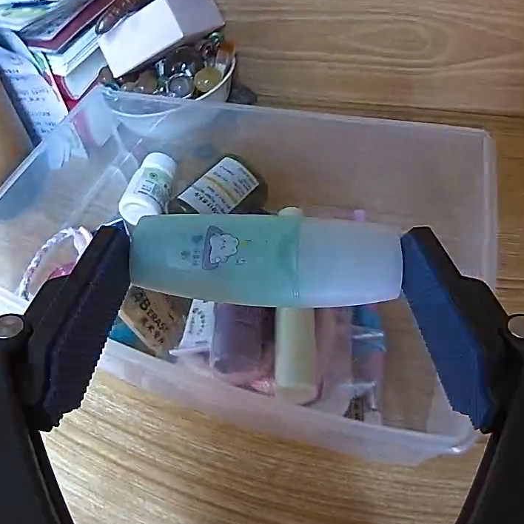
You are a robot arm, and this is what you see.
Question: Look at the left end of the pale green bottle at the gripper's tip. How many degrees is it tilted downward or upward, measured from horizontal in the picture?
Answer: 4° upward

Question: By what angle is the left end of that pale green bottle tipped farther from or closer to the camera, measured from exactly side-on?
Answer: 2° farther from the camera

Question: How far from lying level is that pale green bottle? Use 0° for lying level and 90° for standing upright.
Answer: 9°

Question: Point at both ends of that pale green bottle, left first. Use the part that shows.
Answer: column 129, row 248 and column 404, row 267

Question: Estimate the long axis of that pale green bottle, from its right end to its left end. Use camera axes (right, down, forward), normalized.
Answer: x=-1.00, y=-0.07, z=0.04

